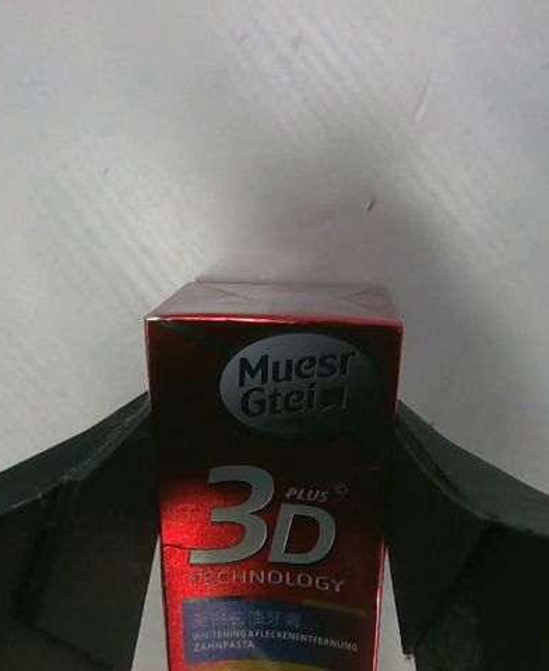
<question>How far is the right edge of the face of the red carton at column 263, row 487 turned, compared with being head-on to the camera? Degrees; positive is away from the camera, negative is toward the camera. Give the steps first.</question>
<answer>Normal (right, down, forward): x=-0.07, y=0.23, z=-0.97
Result: -6</answer>
